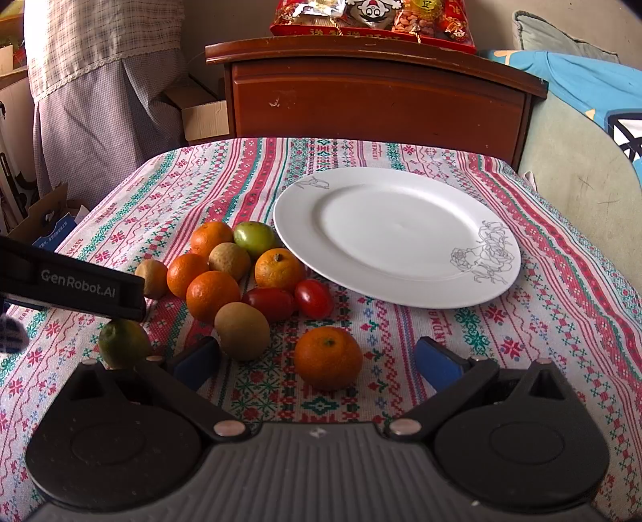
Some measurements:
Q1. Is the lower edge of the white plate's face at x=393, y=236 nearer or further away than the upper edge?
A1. Nearer

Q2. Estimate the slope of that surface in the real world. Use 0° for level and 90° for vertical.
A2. 3°

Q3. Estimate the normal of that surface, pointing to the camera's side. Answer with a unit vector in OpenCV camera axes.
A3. x=0.05, y=-0.79, z=-0.62

